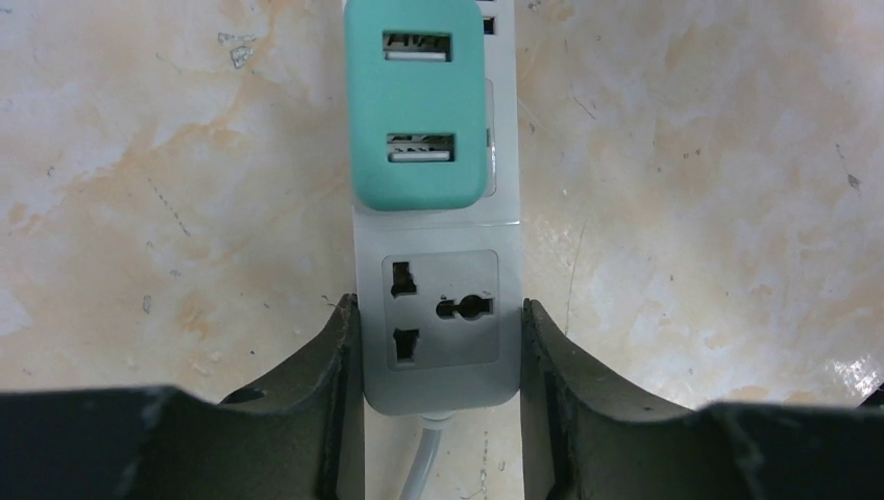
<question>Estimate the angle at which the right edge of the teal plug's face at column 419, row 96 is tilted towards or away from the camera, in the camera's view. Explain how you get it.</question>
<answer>Normal (right, down, forward): (0.15, 0.12, -0.98)
Result: away by 6°</answer>
